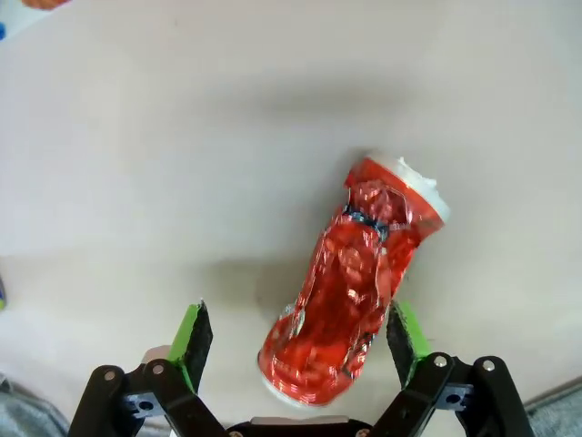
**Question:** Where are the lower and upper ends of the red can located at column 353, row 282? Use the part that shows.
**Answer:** column 290, row 400 and column 407, row 161

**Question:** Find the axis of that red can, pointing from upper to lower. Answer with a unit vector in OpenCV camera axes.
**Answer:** [-0.40, 0.91, 0.10]

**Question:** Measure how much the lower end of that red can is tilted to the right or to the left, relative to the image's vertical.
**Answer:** left by 26 degrees

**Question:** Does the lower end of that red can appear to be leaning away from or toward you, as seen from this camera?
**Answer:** away

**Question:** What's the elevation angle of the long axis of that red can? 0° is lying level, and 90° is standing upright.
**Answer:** 7 degrees

